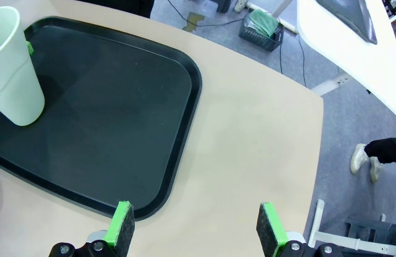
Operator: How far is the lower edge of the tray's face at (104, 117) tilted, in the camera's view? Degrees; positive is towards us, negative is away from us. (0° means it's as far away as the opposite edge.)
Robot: 16
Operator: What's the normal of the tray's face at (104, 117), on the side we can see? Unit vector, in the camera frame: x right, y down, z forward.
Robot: (0.24, -0.23, -0.94)
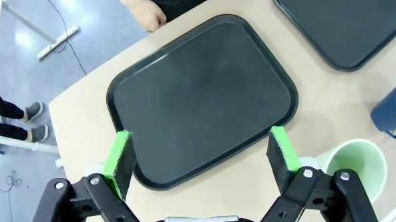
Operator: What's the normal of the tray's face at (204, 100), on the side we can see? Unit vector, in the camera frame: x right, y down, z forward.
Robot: (-0.23, -0.20, -0.95)
